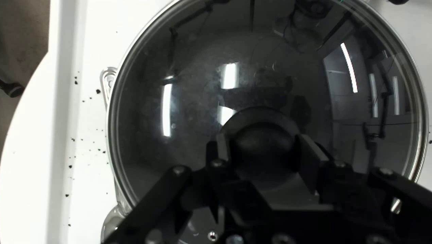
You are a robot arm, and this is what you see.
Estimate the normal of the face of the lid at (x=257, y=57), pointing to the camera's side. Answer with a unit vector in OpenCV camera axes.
[-0.08, 0.11, -0.99]
